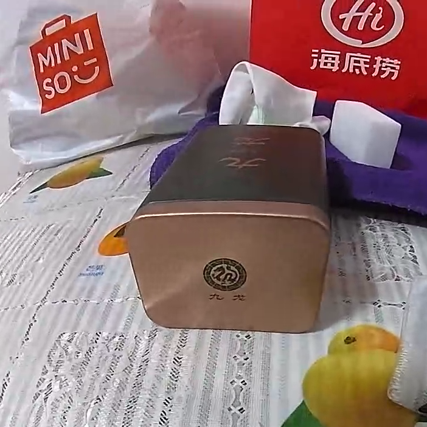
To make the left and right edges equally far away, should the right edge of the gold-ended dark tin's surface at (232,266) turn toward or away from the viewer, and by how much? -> turn it 9 deg away from the viewer
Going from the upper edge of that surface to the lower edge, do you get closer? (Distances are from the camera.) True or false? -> false
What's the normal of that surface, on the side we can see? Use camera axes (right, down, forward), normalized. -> x=-0.18, y=0.45, z=-0.87
